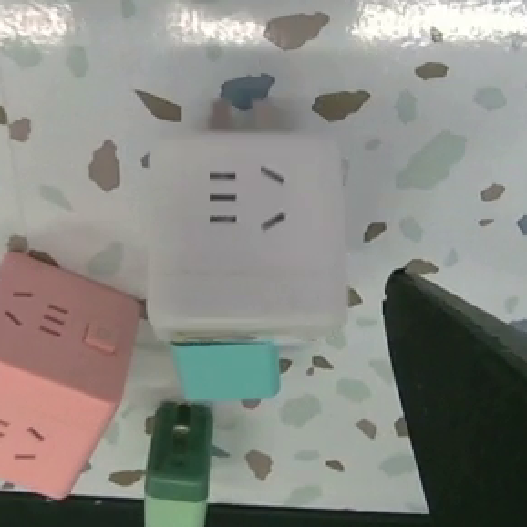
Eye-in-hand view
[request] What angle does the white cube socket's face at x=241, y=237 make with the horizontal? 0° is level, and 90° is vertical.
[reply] 34 degrees
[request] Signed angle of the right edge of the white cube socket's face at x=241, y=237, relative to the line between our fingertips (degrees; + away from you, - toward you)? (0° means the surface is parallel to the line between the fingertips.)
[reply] -5
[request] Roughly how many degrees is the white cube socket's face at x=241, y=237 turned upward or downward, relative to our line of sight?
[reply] upward by 2 degrees
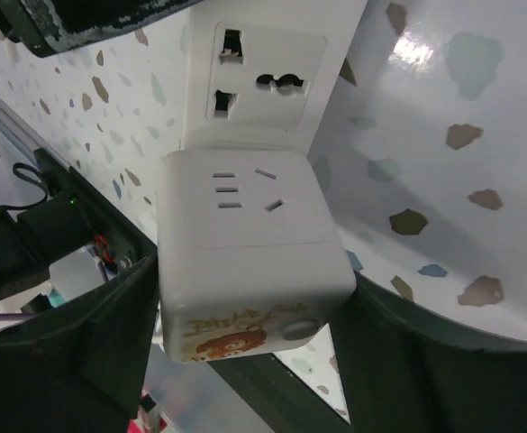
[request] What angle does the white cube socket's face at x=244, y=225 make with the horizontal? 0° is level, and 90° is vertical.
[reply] 84 degrees
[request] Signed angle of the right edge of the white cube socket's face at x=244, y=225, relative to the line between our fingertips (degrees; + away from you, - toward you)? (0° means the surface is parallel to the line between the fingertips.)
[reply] 7
